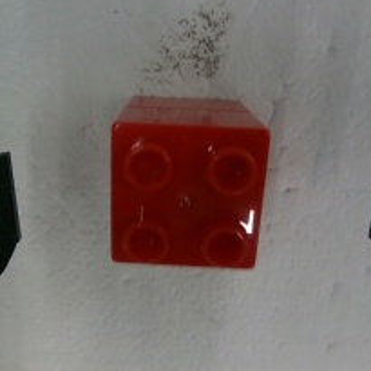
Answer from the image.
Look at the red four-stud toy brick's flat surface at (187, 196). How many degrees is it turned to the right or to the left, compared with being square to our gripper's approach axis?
to the left by 2°
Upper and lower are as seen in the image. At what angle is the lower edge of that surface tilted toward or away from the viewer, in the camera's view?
away from the viewer by 20°
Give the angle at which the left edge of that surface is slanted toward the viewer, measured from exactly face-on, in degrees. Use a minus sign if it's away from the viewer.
3
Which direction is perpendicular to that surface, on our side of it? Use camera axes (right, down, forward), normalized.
(0.05, 0.32, -0.95)
